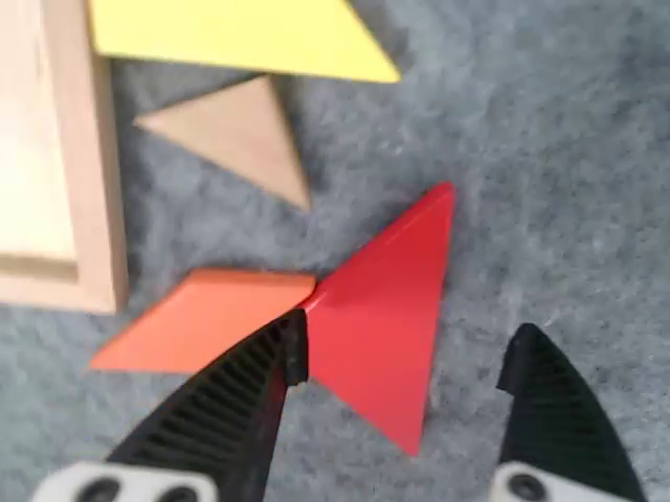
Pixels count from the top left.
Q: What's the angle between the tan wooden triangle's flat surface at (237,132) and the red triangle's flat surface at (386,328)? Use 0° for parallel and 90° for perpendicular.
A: 4 deg
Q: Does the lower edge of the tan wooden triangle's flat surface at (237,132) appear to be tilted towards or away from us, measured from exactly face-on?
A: Away
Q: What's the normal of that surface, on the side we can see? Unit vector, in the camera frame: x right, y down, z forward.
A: x=-0.03, y=0.41, z=-0.91
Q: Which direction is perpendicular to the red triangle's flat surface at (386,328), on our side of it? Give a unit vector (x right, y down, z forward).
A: x=-0.04, y=0.47, z=-0.88
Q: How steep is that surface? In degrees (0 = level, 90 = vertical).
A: 3 deg
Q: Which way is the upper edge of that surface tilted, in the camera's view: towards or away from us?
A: Towards
